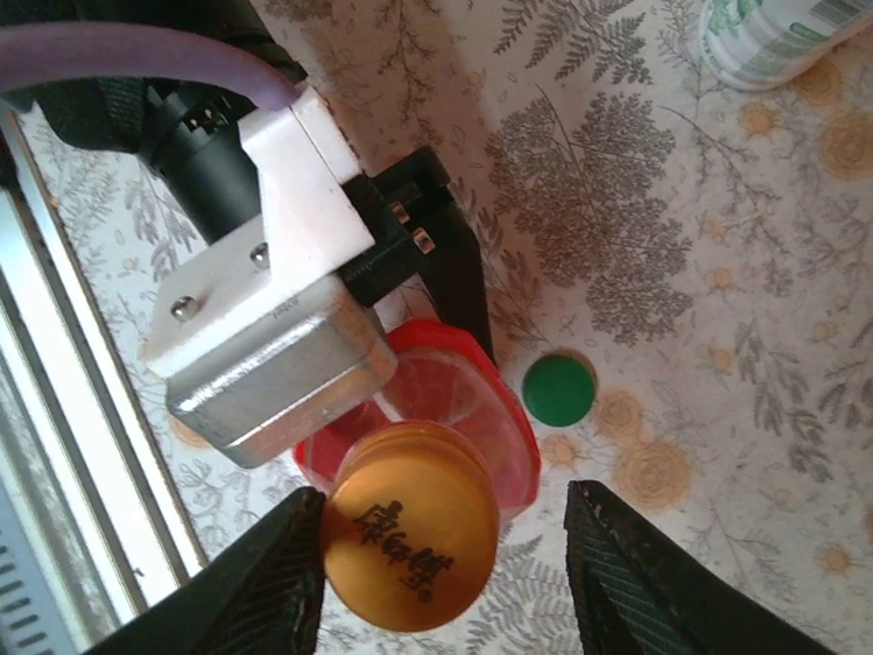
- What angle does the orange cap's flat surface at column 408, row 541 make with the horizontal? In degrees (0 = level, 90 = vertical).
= 2°
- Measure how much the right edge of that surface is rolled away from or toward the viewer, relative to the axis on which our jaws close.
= 2° away from the viewer
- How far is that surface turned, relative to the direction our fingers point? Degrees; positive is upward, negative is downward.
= 25
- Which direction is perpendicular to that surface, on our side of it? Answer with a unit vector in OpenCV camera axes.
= [0.02, 0.03, -1.00]
